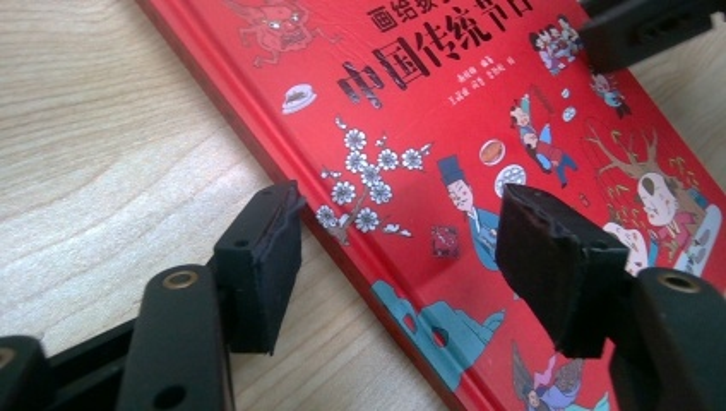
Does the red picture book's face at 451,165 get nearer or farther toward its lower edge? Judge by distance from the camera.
Nearer
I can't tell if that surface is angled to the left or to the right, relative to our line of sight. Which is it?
Right
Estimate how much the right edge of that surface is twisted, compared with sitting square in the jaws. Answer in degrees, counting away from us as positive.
20
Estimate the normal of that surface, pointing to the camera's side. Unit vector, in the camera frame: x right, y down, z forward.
(0.35, -0.27, -0.90)
